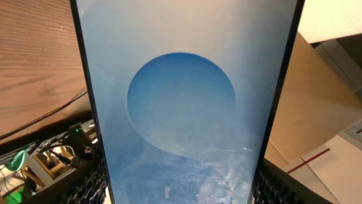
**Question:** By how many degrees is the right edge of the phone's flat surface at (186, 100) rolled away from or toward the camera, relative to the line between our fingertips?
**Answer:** Toward the camera by 1 degree

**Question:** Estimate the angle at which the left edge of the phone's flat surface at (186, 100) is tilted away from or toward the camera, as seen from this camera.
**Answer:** 0 degrees

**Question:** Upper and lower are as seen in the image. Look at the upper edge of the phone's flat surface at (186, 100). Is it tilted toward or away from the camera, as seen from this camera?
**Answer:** Toward the camera

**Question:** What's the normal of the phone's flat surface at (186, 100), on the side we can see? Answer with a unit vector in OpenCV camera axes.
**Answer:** (-0.03, 0.34, -0.94)

